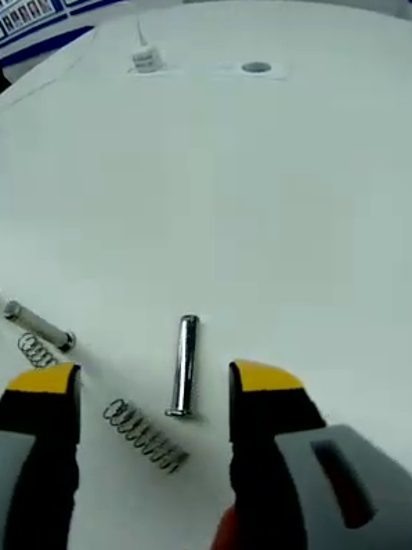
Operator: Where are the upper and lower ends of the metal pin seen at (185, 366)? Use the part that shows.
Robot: (189, 315) and (180, 417)
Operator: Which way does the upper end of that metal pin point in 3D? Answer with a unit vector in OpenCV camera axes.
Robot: [0.01, -0.84, 0.54]
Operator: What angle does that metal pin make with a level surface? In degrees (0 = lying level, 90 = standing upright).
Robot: 6°.
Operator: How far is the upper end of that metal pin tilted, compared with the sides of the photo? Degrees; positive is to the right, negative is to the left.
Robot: 5
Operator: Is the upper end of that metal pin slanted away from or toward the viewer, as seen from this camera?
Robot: Away.
